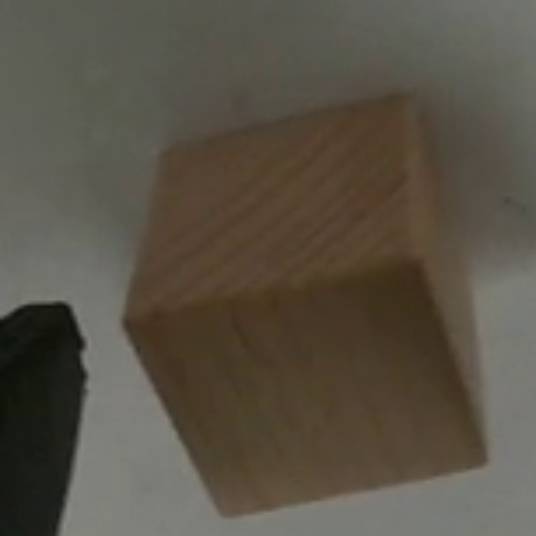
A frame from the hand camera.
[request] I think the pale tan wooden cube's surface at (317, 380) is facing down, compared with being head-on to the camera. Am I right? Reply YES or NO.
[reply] YES
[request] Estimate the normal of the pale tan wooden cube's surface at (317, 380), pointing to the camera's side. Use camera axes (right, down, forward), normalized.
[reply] (-0.08, 0.60, -0.79)
